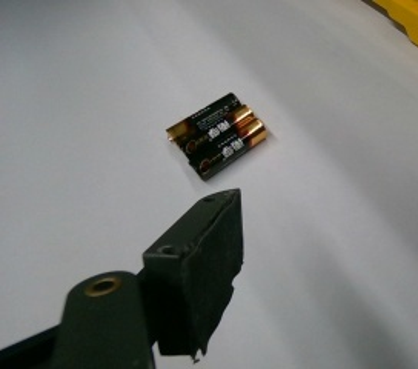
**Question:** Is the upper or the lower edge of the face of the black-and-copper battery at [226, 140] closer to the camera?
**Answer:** the lower edge

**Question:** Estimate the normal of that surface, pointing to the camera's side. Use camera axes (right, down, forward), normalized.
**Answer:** (-0.29, -0.48, -0.83)

